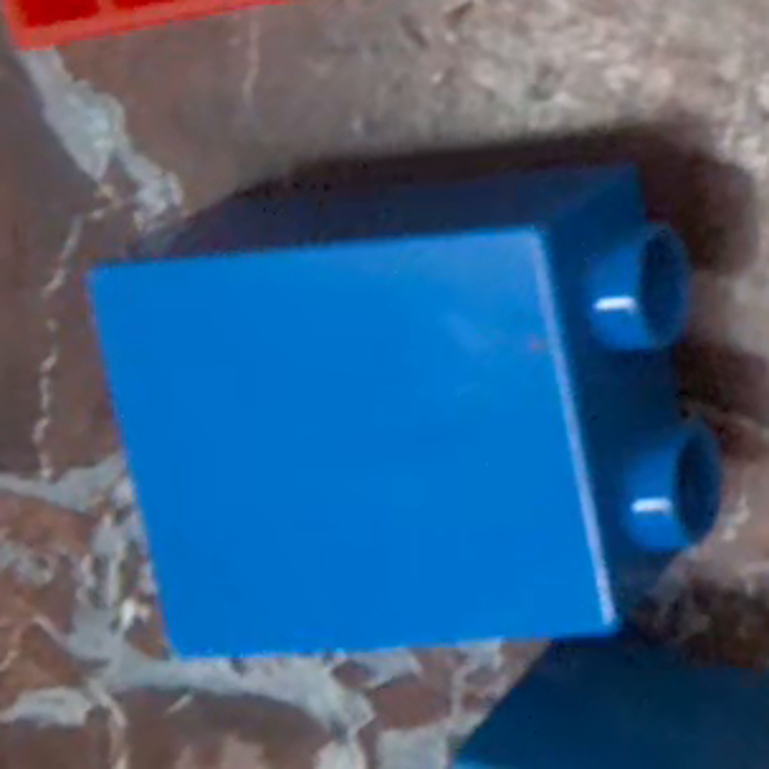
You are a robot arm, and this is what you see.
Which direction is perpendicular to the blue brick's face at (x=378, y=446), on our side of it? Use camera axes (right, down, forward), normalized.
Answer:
[-0.51, 0.37, -0.78]
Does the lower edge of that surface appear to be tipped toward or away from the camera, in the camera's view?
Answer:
Away.
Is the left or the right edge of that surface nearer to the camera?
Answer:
Right.
